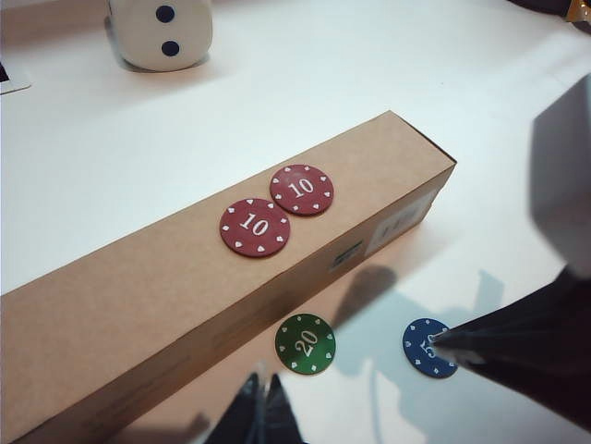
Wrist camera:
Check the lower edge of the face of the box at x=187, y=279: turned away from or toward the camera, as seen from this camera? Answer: toward the camera
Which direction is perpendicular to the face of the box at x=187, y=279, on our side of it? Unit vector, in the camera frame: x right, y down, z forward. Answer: [0.14, -0.57, -0.81]
